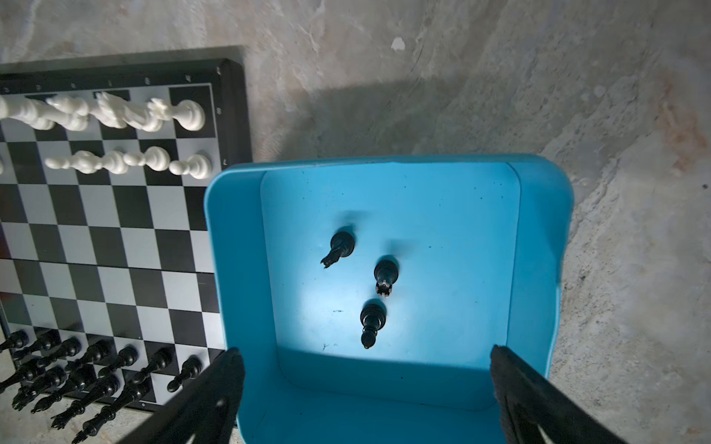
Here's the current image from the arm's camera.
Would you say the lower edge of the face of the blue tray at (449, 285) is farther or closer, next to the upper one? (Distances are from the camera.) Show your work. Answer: Normal (right, down, forward): x=-0.18, y=0.22, z=-0.96
Result: Farther
